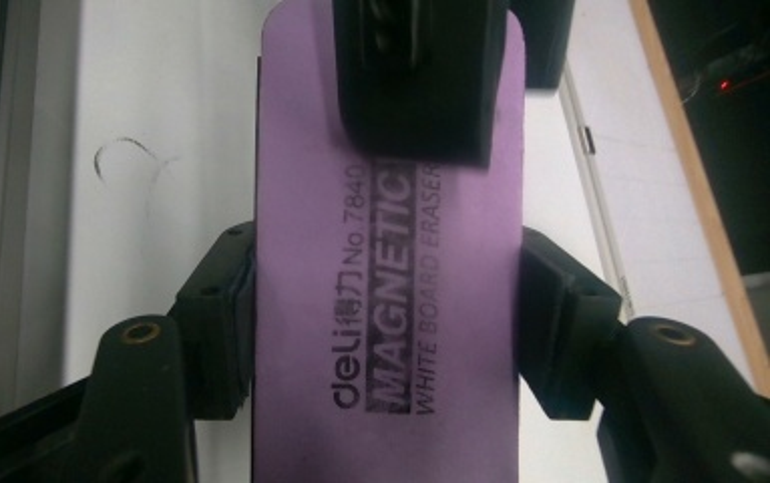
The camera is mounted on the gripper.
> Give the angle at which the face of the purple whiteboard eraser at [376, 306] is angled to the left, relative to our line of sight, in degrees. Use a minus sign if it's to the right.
-5
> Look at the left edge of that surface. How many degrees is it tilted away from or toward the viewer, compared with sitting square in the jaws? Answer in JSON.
{"direction": "none", "degrees": 0}
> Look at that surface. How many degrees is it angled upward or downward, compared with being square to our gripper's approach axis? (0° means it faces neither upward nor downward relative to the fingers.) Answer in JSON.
{"direction": "up", "degrees": 15}
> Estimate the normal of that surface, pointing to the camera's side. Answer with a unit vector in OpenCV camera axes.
(0.10, 0.05, -0.99)
